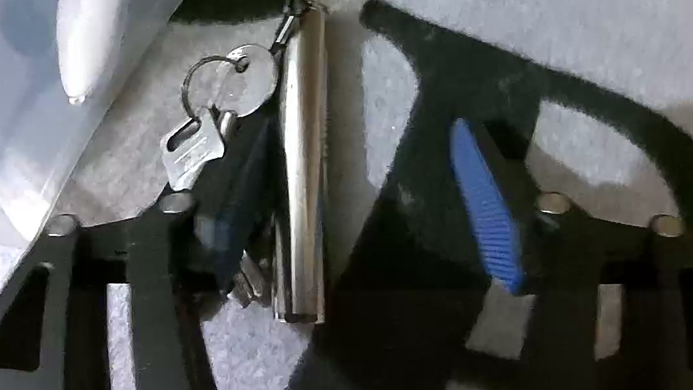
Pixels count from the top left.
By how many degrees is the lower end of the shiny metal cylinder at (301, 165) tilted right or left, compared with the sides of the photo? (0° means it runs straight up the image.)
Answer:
left by 1 deg
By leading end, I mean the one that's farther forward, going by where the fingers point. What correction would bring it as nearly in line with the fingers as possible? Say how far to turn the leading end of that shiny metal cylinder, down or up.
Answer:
turn it down by 44 deg
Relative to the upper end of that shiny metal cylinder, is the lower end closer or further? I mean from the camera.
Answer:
closer
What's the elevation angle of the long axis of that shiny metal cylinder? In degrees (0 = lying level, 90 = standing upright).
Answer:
2 deg
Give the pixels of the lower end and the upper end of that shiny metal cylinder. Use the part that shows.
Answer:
(301, 322) and (306, 6)
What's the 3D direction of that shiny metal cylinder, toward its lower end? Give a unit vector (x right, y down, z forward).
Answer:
(0.02, 0.99, -0.13)
